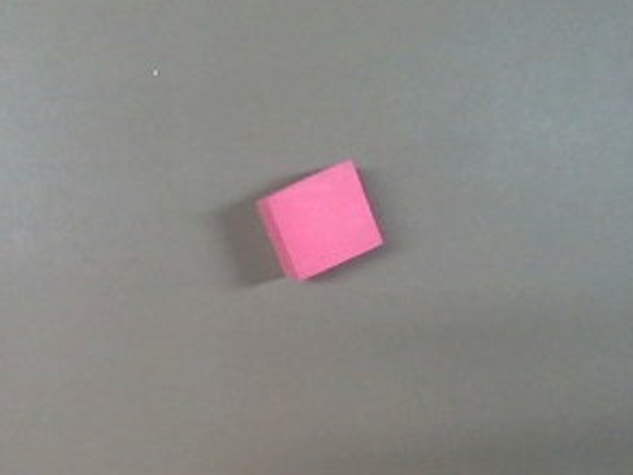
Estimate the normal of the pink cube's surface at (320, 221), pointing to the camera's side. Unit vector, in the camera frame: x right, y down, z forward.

[0.17, 0.01, -0.99]

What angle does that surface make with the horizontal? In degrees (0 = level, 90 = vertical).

0°

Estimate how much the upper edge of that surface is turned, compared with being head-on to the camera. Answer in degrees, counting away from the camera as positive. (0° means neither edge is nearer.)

0

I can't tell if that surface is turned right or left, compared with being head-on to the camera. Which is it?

right

